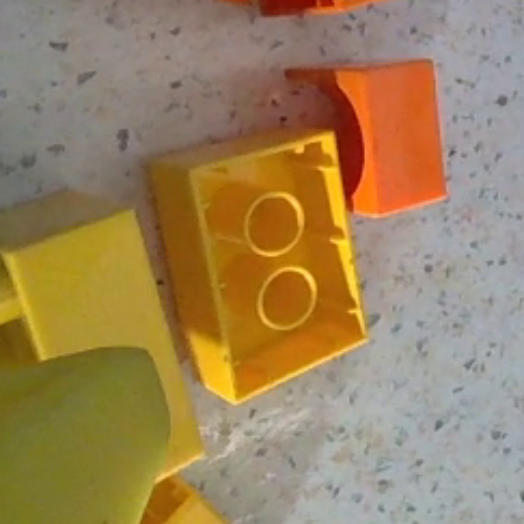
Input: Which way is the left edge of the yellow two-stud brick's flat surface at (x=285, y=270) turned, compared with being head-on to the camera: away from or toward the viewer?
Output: toward
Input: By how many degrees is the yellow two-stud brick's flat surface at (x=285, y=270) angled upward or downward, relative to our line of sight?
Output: 11° down
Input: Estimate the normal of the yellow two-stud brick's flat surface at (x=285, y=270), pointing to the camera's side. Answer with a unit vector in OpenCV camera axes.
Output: x=0.42, y=0.16, z=-0.89
